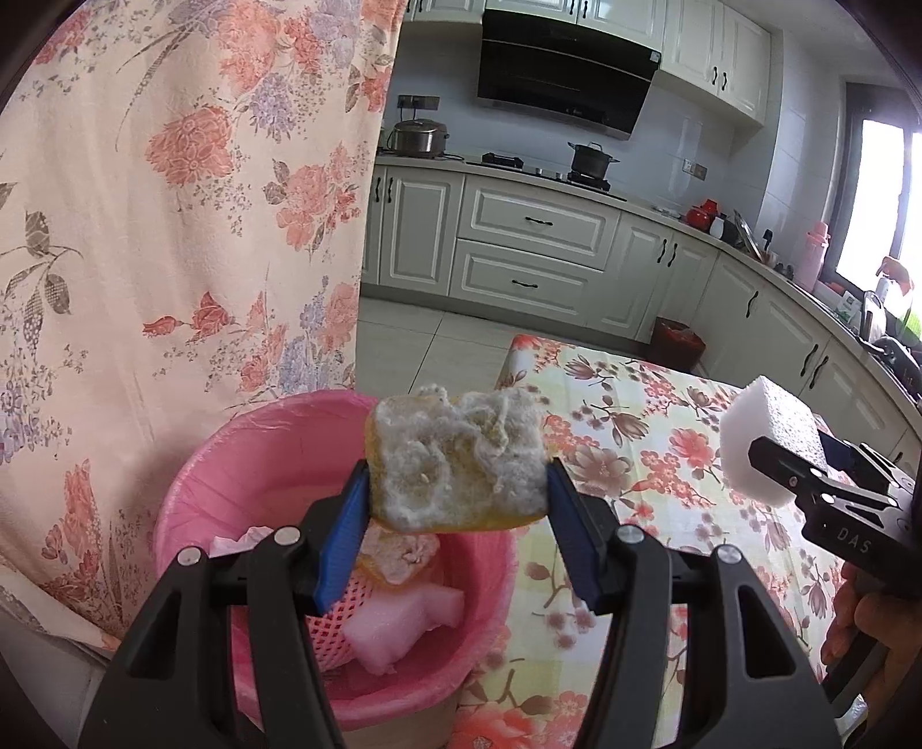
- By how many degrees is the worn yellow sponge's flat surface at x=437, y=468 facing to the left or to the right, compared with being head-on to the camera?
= 0 degrees.
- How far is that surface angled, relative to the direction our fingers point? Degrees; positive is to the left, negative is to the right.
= -3
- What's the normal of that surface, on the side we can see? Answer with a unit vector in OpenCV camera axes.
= (0.06, -0.37, -0.93)
